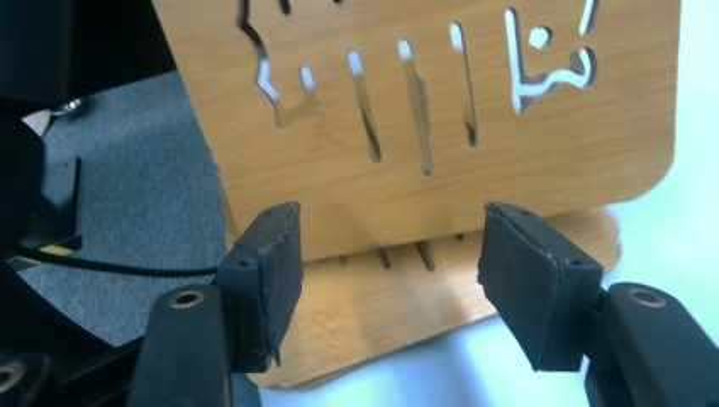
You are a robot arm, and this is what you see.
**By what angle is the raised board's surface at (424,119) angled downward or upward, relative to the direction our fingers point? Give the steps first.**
Normal (right, down, forward): x=-0.08, y=0.35, z=-0.93
Fingers: x=0.00, y=-0.31, z=0.95
Result: 3 deg downward

